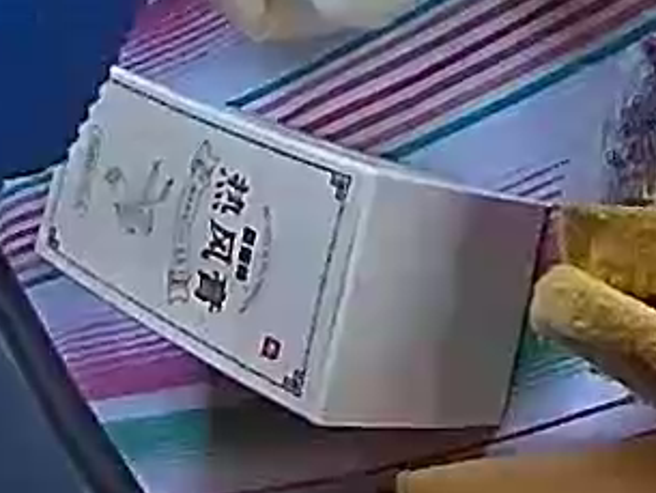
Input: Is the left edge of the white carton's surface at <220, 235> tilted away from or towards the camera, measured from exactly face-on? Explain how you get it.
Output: Normal (right, down, forward): [-0.73, -0.08, -0.68]
Result: away
